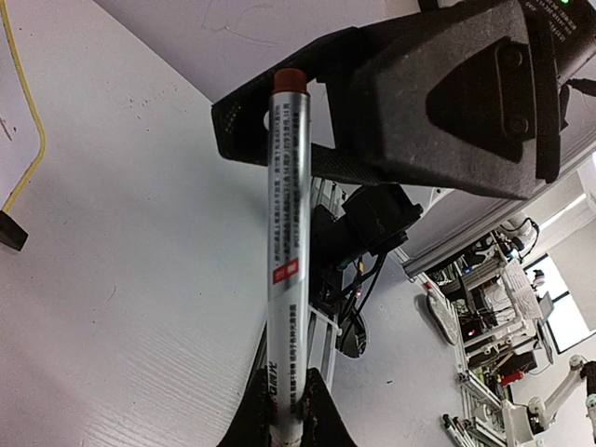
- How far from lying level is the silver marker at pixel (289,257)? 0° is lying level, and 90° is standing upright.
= 33°.
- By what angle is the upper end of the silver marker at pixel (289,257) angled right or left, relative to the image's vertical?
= Right by 1°.
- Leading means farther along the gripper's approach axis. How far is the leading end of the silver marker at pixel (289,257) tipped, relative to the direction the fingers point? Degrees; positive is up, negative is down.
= 64
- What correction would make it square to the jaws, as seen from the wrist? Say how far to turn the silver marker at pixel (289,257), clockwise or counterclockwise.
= Turn it counterclockwise by 1°.
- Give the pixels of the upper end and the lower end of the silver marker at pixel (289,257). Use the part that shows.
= (291,69) and (287,446)
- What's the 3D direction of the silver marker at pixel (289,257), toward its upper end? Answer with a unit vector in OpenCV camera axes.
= x=0.01, y=-1.00, z=-0.02
